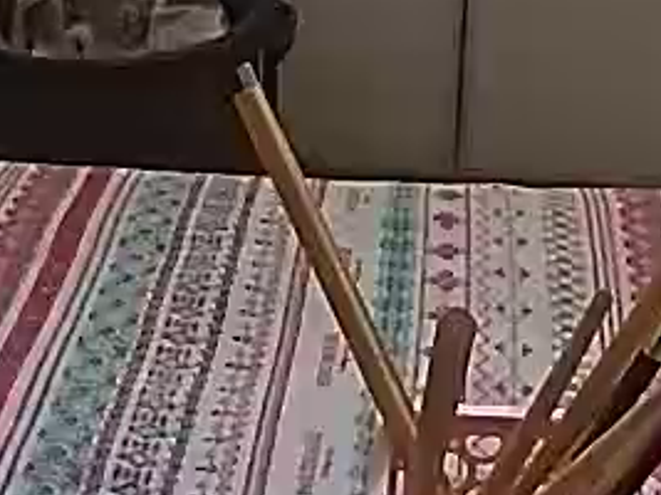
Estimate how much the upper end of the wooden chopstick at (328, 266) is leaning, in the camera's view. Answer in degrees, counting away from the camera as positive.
-3
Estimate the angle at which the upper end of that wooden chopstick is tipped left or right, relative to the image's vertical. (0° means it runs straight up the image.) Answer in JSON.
{"direction": "left", "degrees": 25}
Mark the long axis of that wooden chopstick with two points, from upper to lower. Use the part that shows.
(238, 75) and (418, 457)
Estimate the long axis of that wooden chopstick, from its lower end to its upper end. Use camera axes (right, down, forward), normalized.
(-0.43, -0.90, -0.04)
